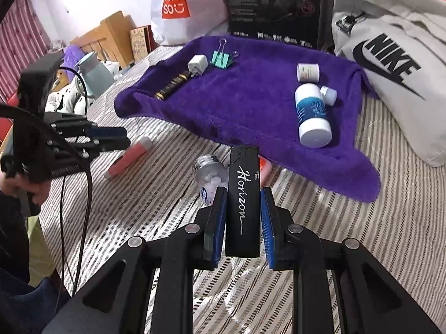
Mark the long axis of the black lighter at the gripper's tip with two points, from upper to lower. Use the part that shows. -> [244, 145] and [242, 258]
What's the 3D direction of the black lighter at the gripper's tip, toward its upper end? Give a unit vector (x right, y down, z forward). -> (0.06, -0.92, 0.38)
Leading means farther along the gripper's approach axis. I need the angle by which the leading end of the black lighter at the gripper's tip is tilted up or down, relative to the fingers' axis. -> up by 46 degrees
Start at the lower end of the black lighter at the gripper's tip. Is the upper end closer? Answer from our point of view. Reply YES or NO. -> NO
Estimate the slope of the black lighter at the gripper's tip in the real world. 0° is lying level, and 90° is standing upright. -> 6 degrees
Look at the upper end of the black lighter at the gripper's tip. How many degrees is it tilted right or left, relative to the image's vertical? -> right by 1 degree
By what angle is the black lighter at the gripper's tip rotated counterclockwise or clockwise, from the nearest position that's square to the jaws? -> clockwise by 1 degree
